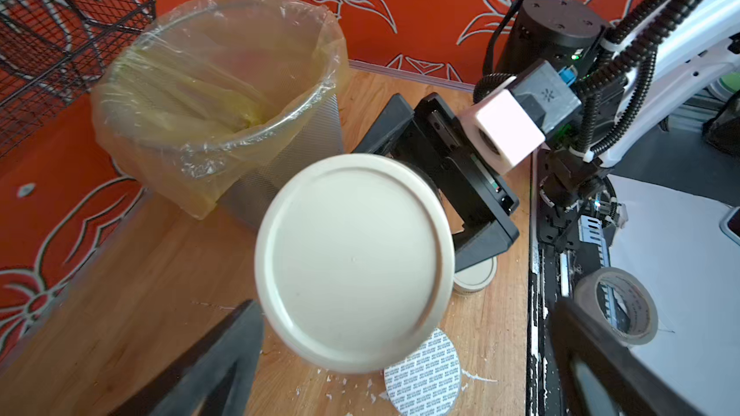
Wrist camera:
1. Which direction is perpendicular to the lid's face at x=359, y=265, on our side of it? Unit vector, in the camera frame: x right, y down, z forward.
x=-0.09, y=0.19, z=-0.98
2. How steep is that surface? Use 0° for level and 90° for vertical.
37 degrees
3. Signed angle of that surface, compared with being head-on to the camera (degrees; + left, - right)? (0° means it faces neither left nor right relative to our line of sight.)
7
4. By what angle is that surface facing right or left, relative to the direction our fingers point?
1 degree right
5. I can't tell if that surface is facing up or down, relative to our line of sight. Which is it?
Down
